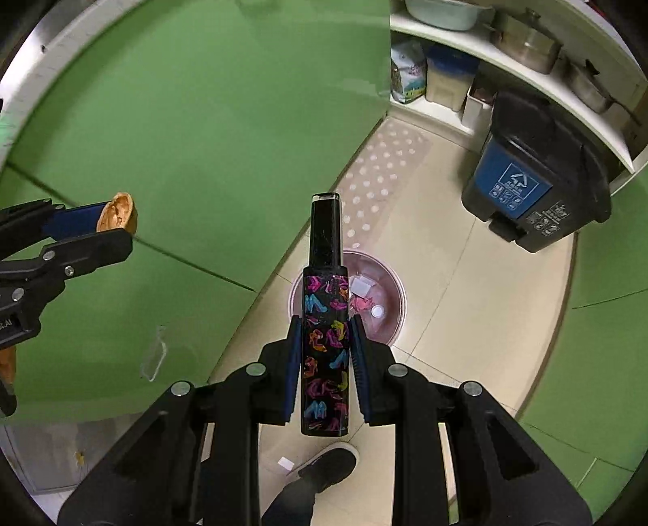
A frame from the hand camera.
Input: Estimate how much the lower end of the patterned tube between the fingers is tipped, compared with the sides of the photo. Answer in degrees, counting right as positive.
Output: 0
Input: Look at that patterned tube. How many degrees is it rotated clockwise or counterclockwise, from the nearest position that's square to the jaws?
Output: 0 degrees.
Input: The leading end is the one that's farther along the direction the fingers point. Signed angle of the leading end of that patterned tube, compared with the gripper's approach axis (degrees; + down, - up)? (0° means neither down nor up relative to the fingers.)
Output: -51
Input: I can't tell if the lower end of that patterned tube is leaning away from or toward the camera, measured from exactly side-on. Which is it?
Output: Toward.
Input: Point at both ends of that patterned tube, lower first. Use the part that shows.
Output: (x=325, y=436) and (x=326, y=193)
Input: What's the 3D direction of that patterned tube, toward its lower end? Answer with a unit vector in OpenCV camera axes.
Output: x=0.00, y=0.91, z=-0.41
